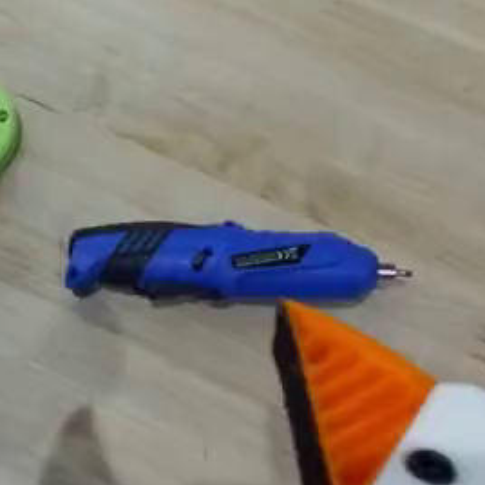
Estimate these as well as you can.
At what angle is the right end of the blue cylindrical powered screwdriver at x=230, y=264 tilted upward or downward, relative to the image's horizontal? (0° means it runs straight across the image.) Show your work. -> Ends: right x=409, y=278; left x=67, y=251
Result: 5° down
